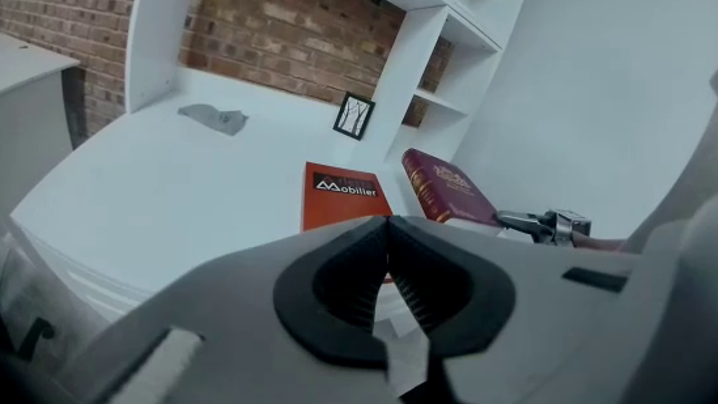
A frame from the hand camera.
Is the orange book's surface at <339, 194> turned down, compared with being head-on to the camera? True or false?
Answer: false
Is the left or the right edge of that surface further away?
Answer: the right edge
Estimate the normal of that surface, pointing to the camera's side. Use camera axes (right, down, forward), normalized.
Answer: x=0.33, y=-0.70, z=-0.63
